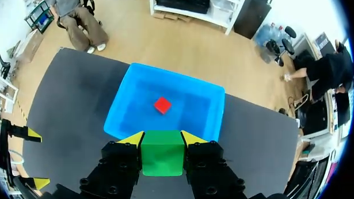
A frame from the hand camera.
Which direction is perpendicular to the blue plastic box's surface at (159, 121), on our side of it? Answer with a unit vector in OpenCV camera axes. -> [0.10, -0.26, -0.96]
